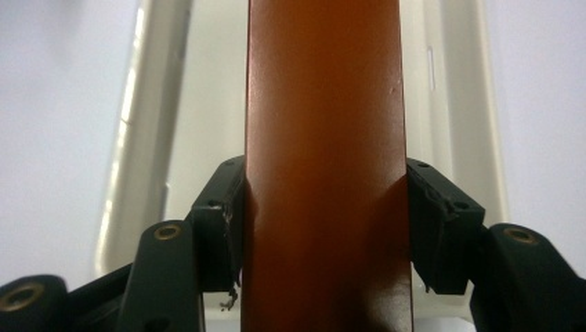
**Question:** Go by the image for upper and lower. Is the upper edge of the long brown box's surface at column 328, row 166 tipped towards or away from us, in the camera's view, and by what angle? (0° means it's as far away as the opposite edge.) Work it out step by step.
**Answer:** Normal (right, down, forward): x=0.01, y=-0.11, z=-0.99
Result: Away from us by 6°.

